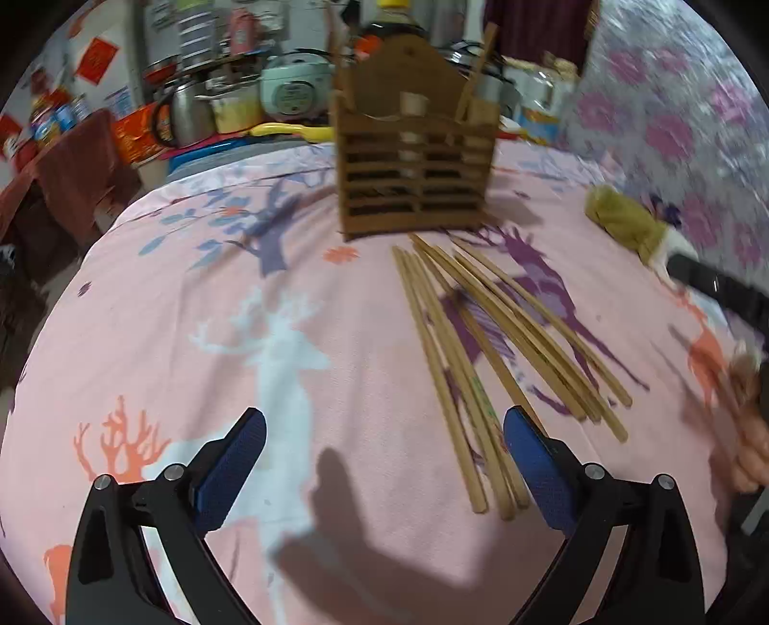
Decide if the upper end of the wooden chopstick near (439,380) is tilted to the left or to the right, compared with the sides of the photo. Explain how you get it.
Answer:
Ends: upper (393,247); lower (480,513)
Result: Left
